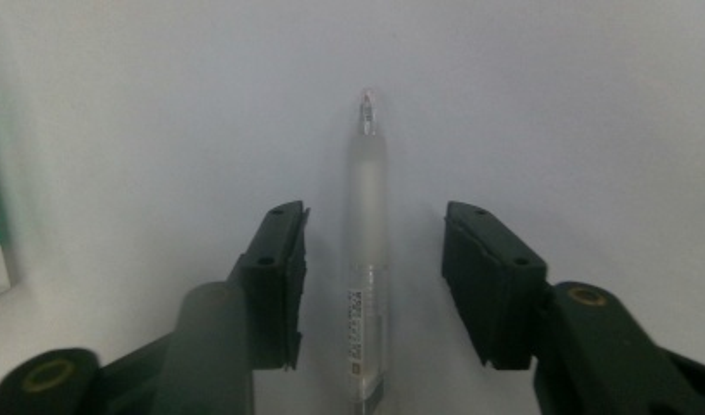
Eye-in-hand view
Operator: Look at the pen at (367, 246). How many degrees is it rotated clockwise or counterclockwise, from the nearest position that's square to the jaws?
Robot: Clockwise by 1 deg.
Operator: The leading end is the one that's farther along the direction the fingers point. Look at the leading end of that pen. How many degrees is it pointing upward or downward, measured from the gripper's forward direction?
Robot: Upward by 66 deg.
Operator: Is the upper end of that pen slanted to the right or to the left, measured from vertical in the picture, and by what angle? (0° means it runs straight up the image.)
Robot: To the right by 1 deg.
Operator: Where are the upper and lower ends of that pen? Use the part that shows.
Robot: (368, 90) and (365, 414)
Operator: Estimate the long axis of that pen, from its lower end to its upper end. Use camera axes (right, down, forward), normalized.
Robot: x=0.01, y=-0.99, z=0.10
